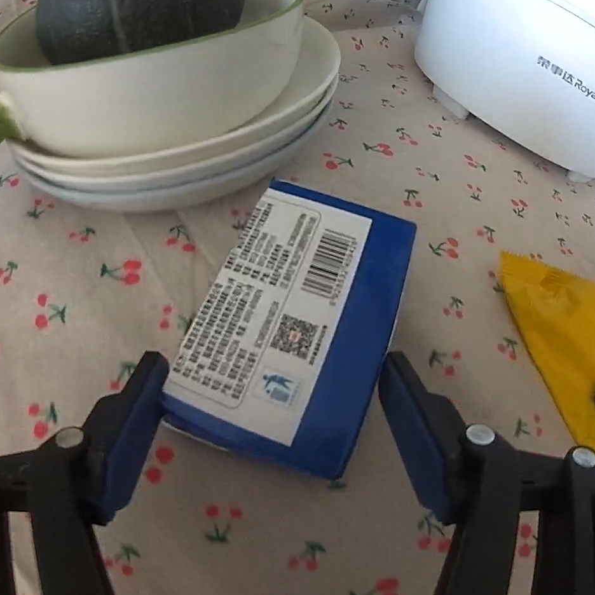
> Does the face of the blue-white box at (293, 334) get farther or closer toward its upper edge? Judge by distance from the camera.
farther
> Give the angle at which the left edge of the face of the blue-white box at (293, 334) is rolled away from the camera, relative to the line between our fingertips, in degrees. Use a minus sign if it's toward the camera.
1
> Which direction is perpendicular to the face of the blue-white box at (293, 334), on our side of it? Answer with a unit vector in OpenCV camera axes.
(0.05, -0.46, -0.89)
